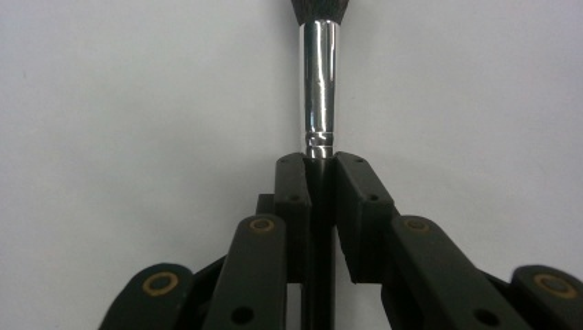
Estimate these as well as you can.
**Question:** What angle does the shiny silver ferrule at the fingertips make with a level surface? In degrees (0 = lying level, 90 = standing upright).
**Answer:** 12 degrees

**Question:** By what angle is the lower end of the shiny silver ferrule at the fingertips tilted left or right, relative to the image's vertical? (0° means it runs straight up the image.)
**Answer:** left by 1 degree

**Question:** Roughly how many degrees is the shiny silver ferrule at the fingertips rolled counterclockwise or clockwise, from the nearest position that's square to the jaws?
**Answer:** 0 degrees

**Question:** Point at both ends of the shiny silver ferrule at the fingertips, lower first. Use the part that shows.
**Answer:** [316, 157] and [318, 21]

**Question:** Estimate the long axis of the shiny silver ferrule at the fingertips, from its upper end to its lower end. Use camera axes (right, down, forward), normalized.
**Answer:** [0.00, 0.99, 0.13]

